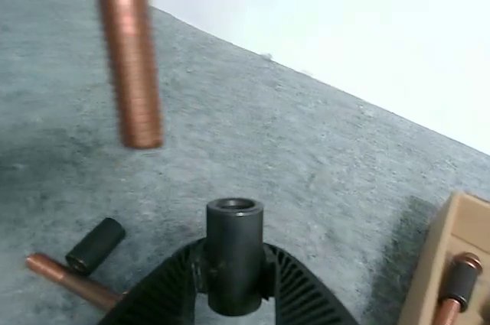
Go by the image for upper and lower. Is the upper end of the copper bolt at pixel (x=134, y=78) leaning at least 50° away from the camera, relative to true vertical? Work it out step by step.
Ends: upper (x=124, y=0); lower (x=144, y=148)
Axis, lower to upper (right, down, forward): (-0.04, -0.97, -0.23)
Up: (0.18, -0.75, -0.64)
Result: no
